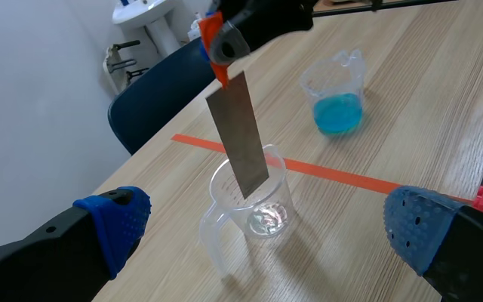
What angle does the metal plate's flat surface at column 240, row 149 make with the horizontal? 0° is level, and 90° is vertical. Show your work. Normal (right, down, forward): (0.67, 0.44, -0.60)
Up: (-0.35, -0.73, -0.58)
Result: 78 degrees
